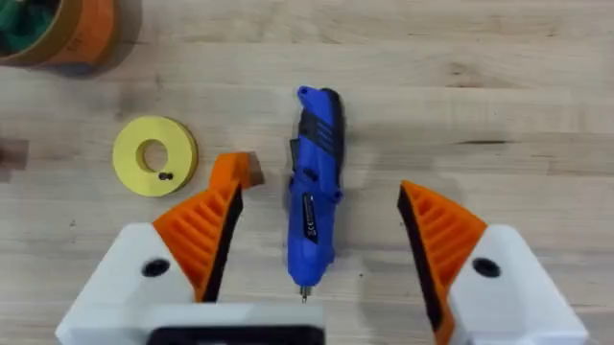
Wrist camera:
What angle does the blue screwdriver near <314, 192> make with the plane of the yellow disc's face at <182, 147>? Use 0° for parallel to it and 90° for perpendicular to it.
4°.

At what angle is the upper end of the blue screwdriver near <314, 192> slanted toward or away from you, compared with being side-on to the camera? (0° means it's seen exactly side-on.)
3° toward me.

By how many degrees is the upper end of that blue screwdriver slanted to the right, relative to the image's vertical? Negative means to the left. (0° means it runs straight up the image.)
5

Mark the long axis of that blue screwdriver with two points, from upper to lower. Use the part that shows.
<324, 88> and <304, 302>

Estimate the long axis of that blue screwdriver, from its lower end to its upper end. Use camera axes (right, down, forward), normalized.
(0.10, -1.00, 0.01)

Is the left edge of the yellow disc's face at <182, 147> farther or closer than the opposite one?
Farther.

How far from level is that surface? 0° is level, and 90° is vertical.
1°.

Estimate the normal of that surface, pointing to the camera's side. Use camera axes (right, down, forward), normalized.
(-0.07, 0.05, -1.00)

